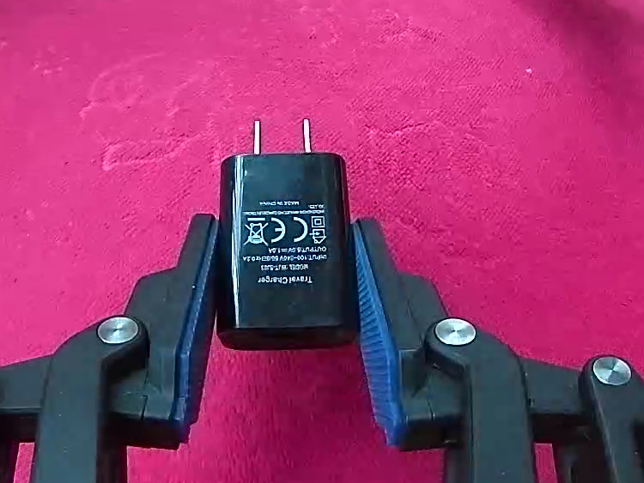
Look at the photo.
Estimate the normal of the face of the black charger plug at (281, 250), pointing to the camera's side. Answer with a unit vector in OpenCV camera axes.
x=0.05, y=-0.34, z=-0.94
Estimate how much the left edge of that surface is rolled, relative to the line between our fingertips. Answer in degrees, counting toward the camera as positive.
-2
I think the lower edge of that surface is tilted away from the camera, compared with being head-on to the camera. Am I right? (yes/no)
No
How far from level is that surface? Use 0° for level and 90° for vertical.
10 degrees
